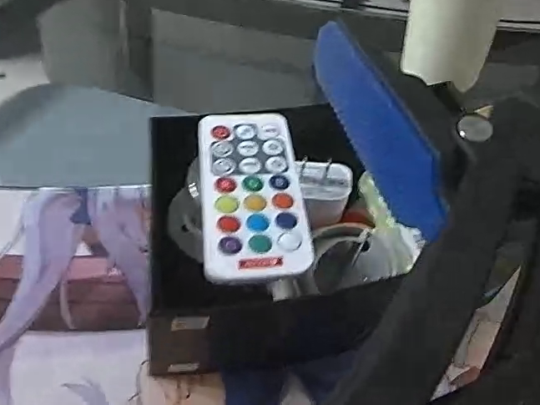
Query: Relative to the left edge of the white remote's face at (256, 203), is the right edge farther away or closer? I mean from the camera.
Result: Farther away
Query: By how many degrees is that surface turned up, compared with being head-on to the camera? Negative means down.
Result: 34
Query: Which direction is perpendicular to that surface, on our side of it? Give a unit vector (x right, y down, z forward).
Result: x=0.18, y=-0.55, z=-0.82
